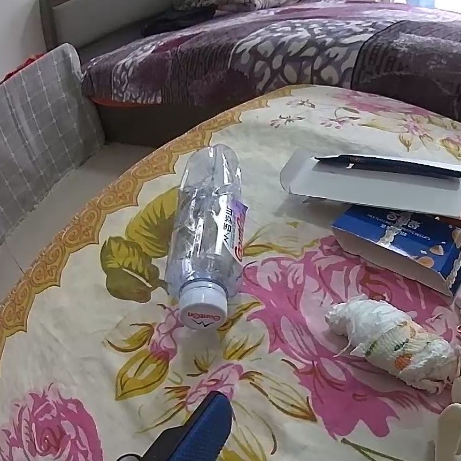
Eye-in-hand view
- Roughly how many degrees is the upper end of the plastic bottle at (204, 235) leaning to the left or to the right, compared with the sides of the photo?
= 3 degrees right
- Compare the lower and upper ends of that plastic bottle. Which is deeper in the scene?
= upper
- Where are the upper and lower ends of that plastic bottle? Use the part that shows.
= (213, 143) and (204, 328)
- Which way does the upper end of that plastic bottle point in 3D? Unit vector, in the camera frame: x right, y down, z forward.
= x=-0.03, y=-0.70, z=0.71
